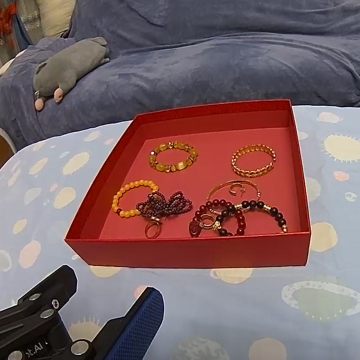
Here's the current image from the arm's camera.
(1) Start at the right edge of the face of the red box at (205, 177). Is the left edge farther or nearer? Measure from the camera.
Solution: Farther.
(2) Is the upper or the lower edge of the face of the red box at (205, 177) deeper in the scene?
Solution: Upper.
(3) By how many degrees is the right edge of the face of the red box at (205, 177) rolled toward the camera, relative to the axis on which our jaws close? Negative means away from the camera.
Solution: 2
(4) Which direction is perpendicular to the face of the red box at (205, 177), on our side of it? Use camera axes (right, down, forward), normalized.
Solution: (-0.27, -0.74, -0.62)
